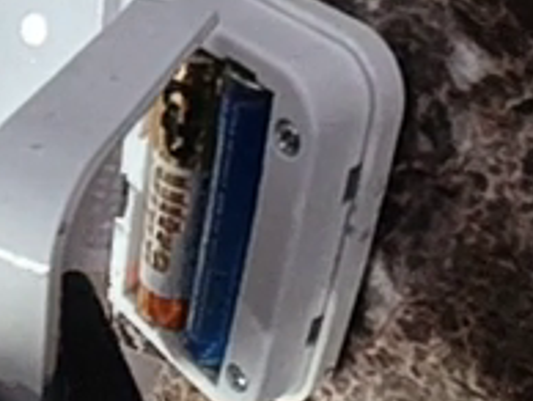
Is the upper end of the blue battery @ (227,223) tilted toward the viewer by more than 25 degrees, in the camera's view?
yes

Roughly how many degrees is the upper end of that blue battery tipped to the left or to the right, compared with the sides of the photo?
10 degrees to the right

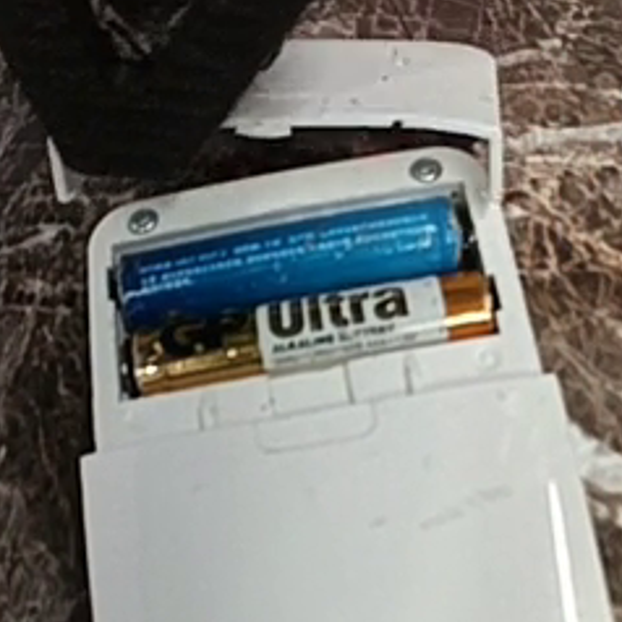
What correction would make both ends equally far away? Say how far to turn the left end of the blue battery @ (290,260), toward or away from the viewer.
turn it 4 degrees toward the viewer

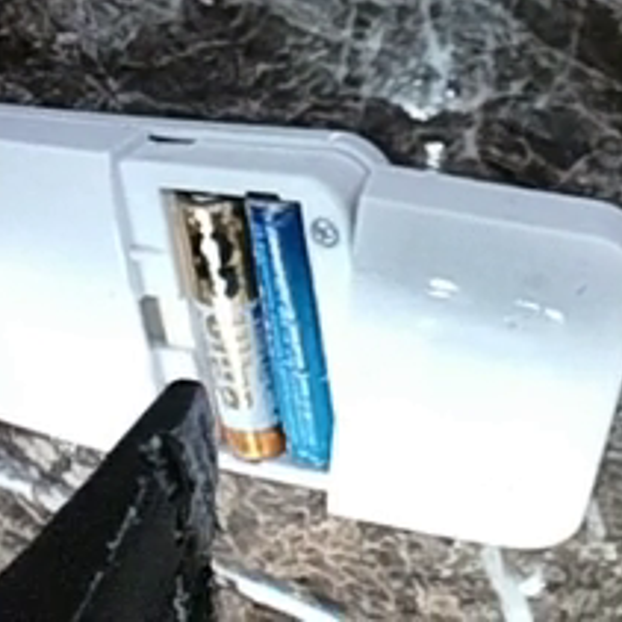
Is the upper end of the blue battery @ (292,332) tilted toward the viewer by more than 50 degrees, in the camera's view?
no

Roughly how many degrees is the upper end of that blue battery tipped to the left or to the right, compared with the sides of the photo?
9 degrees to the left

